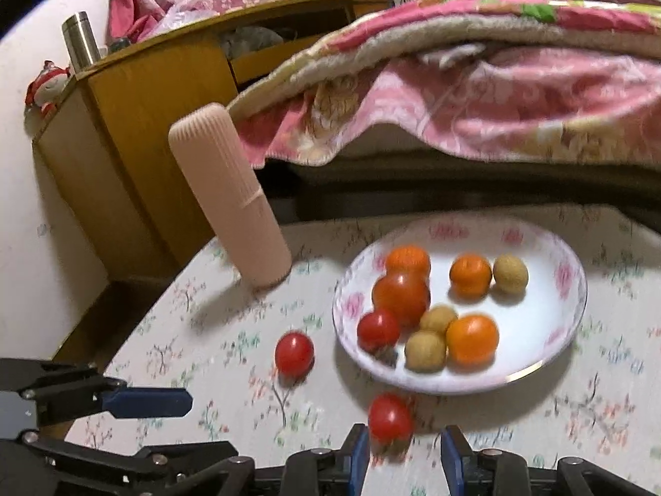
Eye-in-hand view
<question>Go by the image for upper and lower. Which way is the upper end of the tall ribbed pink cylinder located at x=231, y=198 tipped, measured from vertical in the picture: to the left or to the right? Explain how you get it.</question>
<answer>Ends: upper x=190, y=113; lower x=276, y=282
Result: Left.</answer>
